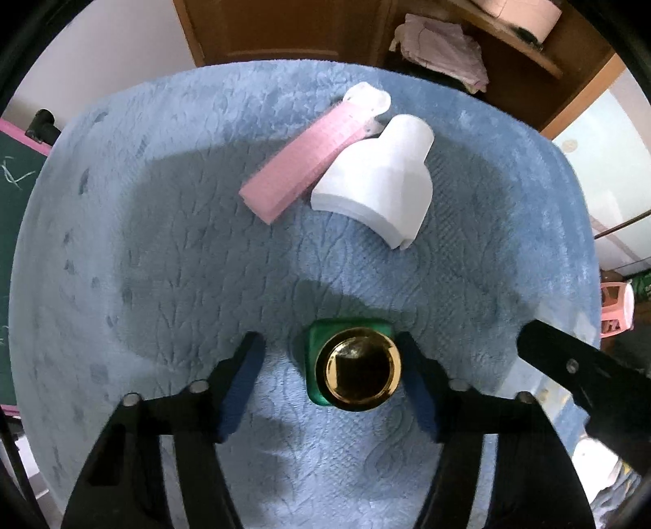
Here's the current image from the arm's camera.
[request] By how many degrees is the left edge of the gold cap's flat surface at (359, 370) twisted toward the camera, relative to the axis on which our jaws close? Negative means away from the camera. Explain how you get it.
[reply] Normal (right, down, forward): [0.02, -0.22, -0.98]
Line between the fingertips: [1.00, 0.01, 0.01]
Result: 0
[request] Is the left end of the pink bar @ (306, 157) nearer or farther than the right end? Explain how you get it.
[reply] Ends: left (252, 211); right (365, 107)
Axis, right to left (right, down, forward): [-0.65, 0.75, -0.12]
Result: Nearer.
